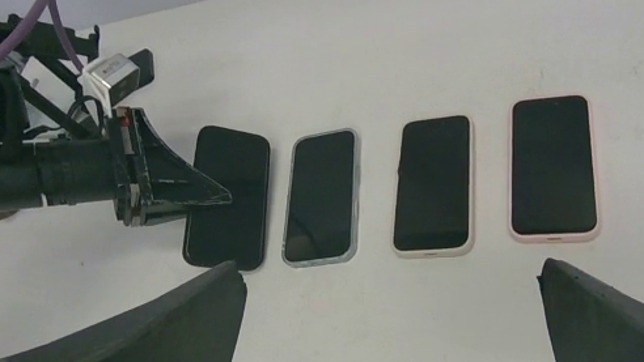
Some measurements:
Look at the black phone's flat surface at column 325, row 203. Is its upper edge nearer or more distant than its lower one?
more distant
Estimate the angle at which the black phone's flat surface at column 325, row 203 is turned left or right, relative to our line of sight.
28° left
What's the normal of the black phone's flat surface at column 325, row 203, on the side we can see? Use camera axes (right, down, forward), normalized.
(-0.42, -0.50, -0.76)
